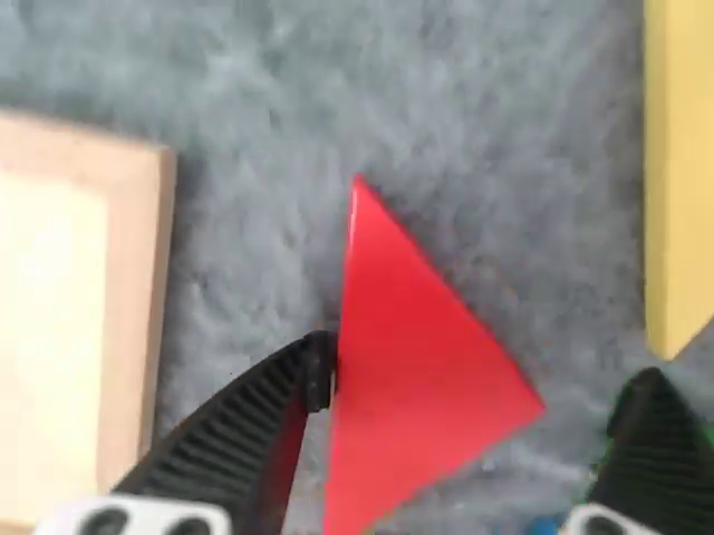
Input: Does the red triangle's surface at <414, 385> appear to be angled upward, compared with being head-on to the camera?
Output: No
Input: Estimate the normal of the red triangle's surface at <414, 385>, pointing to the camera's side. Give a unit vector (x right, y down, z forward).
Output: x=-0.03, y=0.40, z=-0.92
